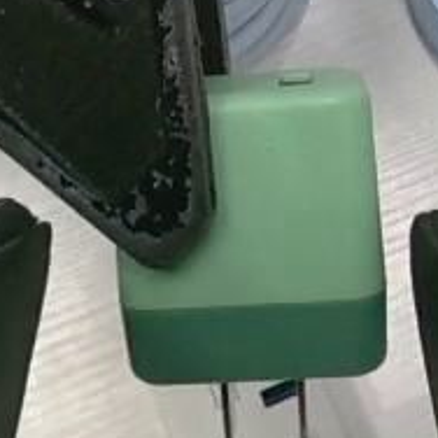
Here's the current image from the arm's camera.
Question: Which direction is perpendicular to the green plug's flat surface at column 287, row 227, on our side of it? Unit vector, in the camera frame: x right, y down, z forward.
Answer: (-0.08, 0.22, -0.97)

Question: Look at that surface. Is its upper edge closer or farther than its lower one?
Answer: Closer.

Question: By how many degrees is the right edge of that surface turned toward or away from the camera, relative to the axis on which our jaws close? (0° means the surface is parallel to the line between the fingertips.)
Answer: 3° toward.

